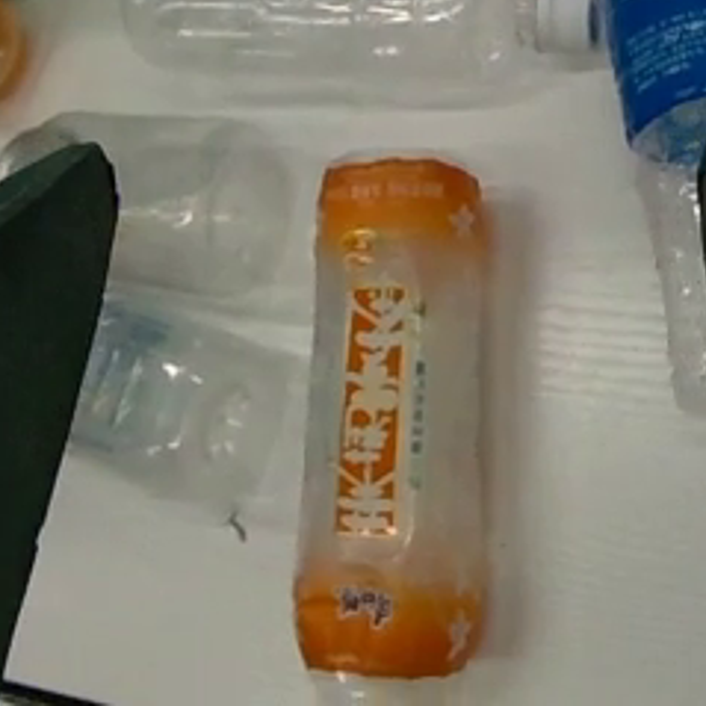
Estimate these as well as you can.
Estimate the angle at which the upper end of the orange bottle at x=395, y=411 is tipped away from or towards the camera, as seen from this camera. Away by 3 degrees
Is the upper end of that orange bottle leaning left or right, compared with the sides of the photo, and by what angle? Right by 2 degrees
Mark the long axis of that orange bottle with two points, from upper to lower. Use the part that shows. x=405, y=156 and x=385, y=702
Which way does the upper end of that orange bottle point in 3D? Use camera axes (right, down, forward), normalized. (0.04, -0.99, 0.10)
